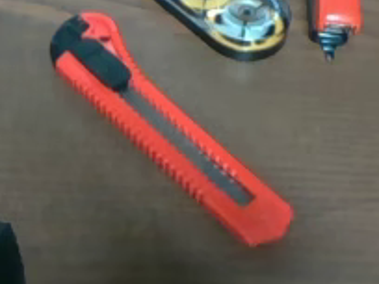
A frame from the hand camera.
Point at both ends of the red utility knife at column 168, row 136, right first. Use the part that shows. column 278, row 240 and column 57, row 30
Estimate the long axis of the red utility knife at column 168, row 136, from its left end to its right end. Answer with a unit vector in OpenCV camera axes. [0.68, 0.63, -0.38]
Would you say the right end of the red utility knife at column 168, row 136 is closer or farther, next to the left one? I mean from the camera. closer
